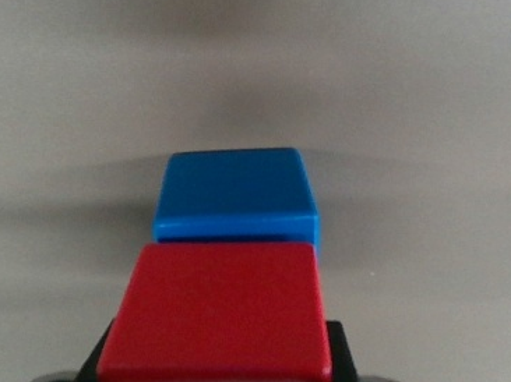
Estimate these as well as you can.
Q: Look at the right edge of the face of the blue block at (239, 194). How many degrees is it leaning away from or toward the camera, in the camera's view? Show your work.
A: Normal (right, down, forward): (-0.02, -0.87, -0.49)
Result: toward the camera by 4°
